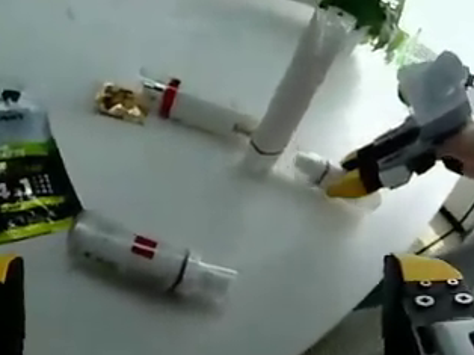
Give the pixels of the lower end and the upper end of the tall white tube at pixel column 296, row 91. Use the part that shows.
column 251, row 172 and column 336, row 9

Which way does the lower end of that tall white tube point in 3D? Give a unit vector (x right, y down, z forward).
[-0.38, 0.69, 0.61]

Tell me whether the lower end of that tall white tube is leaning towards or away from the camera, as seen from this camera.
away from the camera

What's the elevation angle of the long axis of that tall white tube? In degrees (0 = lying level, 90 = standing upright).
88 degrees

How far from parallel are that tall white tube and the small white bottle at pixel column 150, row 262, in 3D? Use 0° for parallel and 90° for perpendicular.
90 degrees

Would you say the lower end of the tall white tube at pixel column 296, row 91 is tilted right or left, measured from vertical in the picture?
left

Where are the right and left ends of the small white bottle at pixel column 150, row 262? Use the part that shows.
column 231, row 290 and column 72, row 227

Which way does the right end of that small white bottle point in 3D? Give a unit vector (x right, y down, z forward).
[0.92, 0.36, 0.18]

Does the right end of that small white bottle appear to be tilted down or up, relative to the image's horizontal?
down

